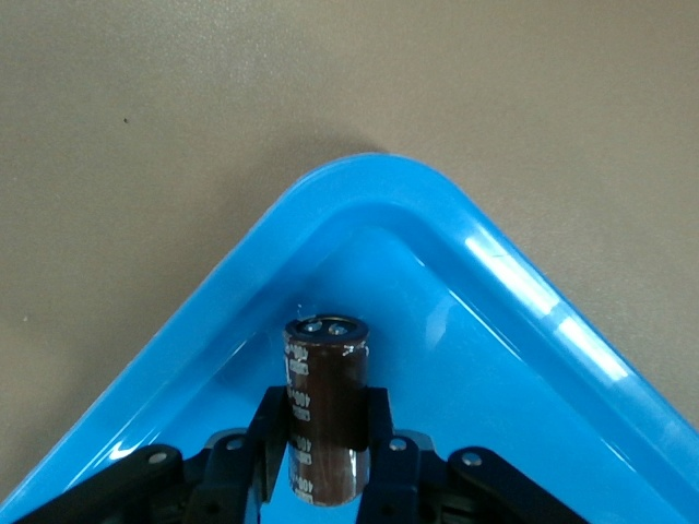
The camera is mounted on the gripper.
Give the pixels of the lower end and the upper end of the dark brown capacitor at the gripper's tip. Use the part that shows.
(334, 505) and (321, 314)

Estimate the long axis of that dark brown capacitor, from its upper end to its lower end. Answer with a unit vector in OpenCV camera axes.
x=0.05, y=0.98, z=0.17

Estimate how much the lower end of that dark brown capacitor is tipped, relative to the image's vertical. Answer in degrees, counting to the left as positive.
-4

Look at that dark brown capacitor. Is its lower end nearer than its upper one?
no

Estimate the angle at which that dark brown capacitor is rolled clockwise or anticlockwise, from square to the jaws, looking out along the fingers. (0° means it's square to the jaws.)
2 degrees anticlockwise

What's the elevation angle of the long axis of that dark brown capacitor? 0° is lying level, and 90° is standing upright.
1 degree

